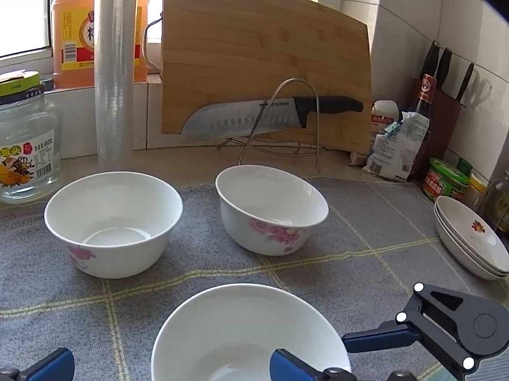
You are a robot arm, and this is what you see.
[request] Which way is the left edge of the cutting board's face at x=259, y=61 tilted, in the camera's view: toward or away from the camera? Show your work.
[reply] Normal (right, down, forward): x=0.43, y=0.15, z=-0.89
Result: toward the camera
